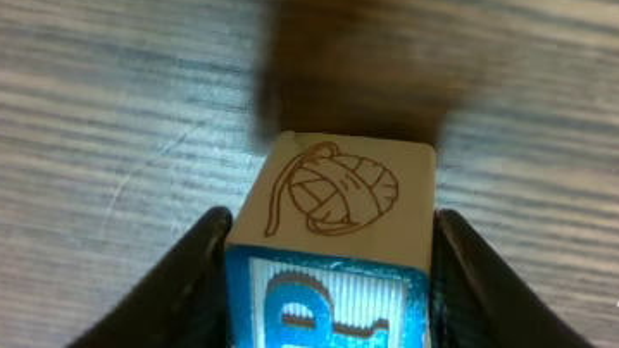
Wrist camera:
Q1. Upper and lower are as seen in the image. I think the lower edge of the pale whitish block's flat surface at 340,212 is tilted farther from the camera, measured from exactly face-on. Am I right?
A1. no

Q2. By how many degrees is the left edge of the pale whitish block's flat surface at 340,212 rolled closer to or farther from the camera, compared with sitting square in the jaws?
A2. 3 deg closer to the camera

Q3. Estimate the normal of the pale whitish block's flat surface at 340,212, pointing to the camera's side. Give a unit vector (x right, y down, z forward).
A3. [0.03, -0.80, -0.60]

